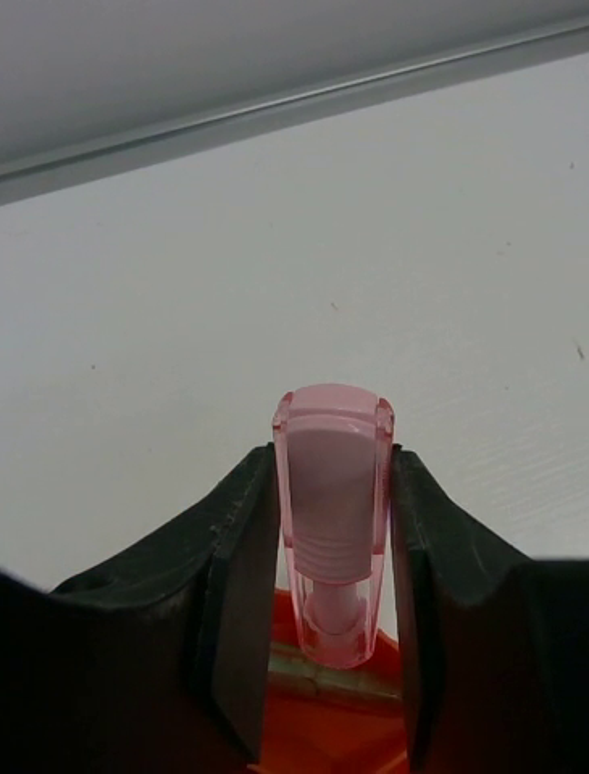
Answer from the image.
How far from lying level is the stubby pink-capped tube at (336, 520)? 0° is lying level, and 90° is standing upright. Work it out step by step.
Ends: upper (329, 384); lower (343, 668)
Axis, lower to upper (right, down, forward): [-0.07, -0.81, -0.59]
Up: [-0.13, -0.45, -0.88]
Result: 63°
